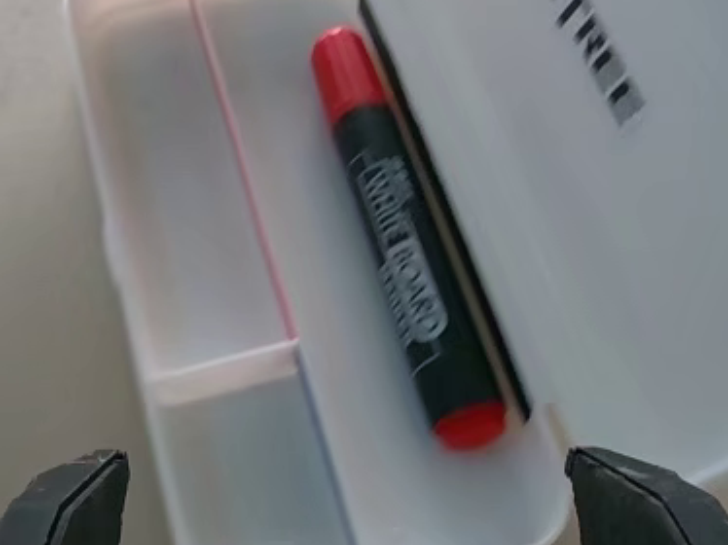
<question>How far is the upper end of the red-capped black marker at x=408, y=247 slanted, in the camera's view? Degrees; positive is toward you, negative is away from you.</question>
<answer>-34</answer>
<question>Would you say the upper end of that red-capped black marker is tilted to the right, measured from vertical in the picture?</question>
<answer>No</answer>
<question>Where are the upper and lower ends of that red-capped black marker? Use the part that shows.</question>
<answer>x=328, y=31 and x=480, y=447</answer>
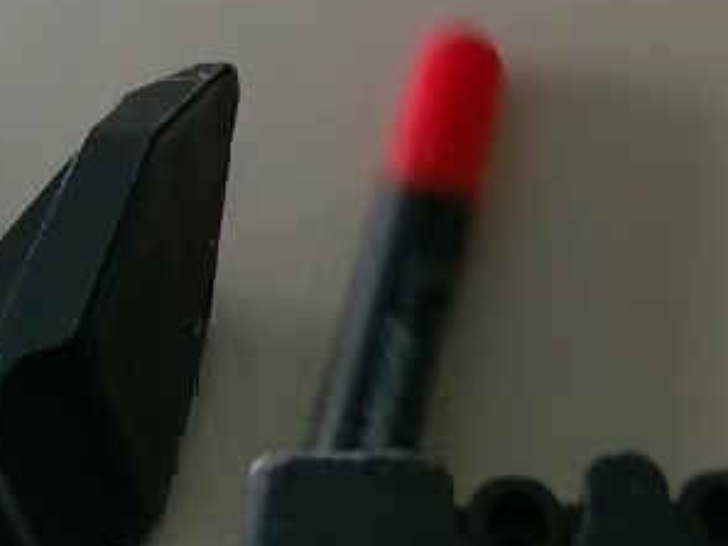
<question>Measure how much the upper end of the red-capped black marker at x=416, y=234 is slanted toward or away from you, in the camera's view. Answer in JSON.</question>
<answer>{"direction": "away", "degrees": 7}</answer>
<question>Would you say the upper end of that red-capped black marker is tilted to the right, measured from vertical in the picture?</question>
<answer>Yes</answer>
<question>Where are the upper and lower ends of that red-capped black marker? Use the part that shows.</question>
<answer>x=470, y=27 and x=358, y=457</answer>
